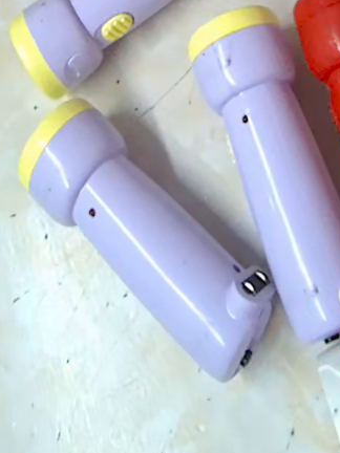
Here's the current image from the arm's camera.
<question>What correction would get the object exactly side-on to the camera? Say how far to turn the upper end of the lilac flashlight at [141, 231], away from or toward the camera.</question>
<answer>turn it 19 degrees toward the camera</answer>
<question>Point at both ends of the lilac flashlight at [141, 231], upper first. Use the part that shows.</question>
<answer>[40, 124] and [253, 352]</answer>
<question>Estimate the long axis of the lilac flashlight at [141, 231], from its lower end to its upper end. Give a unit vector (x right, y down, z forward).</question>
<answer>[-0.73, -0.62, 0.29]</answer>
